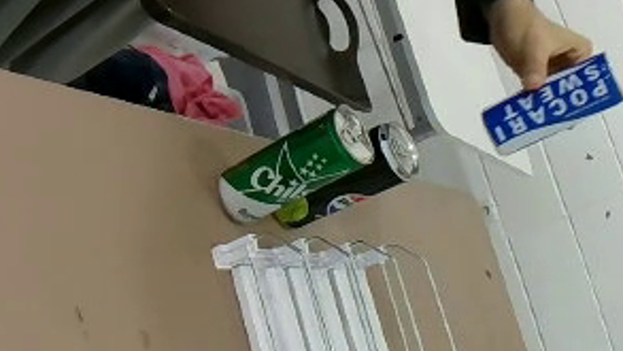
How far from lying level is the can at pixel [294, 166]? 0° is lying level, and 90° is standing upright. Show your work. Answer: Ends: left [224, 206]; right [364, 128]
Axis, right to left (right, down, forward): (-0.78, 0.42, 0.46)
Up: (0.80, -0.37, -0.47)
Result: 87°
